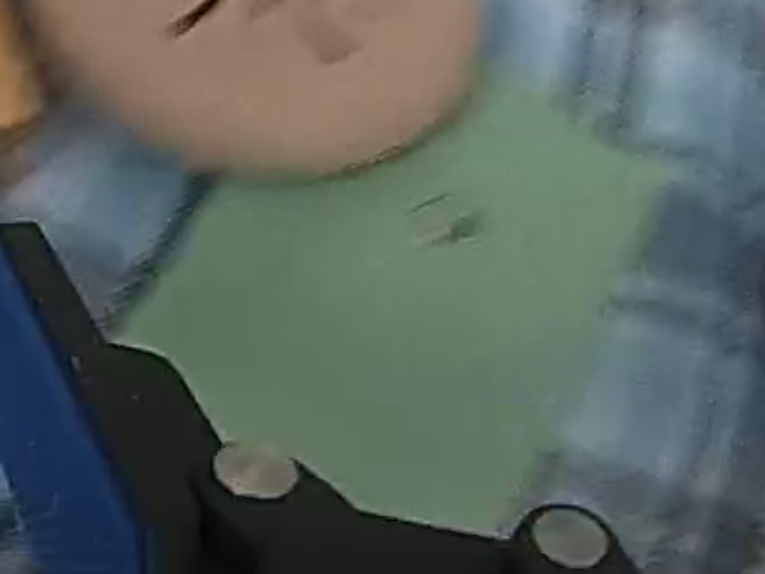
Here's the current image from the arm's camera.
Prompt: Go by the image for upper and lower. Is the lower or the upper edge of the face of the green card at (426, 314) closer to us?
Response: the lower edge

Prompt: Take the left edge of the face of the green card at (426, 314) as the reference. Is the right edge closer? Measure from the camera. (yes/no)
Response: no

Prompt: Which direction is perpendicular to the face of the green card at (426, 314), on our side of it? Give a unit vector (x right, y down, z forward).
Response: x=0.37, y=-0.39, z=-0.84

